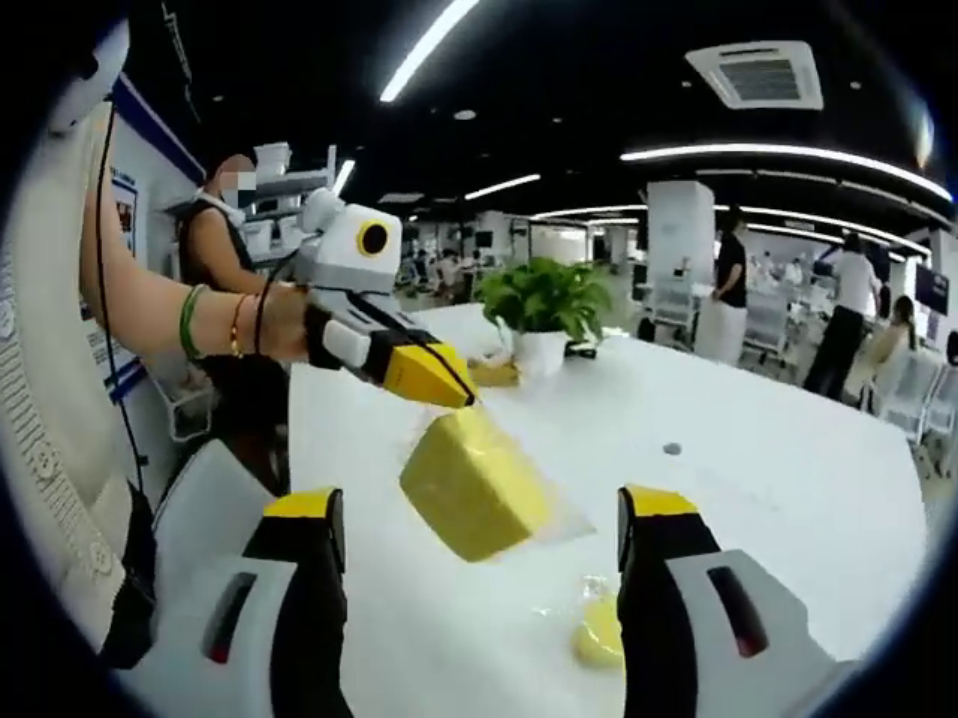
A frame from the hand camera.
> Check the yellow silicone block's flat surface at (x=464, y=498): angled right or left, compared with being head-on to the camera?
left
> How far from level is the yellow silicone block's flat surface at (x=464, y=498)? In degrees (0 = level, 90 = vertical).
73 deg
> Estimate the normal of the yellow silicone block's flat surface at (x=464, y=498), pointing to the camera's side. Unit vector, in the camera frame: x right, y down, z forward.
[-0.55, 0.01, -0.83]
